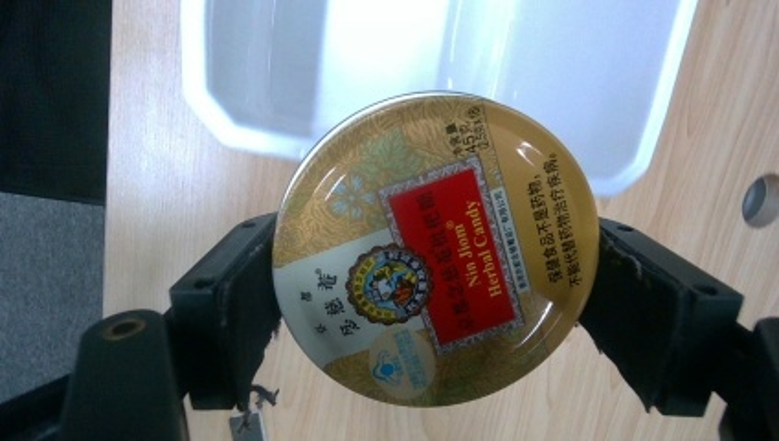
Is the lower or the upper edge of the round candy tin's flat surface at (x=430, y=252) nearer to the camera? Upper.
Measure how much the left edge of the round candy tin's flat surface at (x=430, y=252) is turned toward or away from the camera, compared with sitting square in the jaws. Toward by 3 degrees.
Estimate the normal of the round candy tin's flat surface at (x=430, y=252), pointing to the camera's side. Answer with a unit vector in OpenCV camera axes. (0.05, 0.22, -0.97)
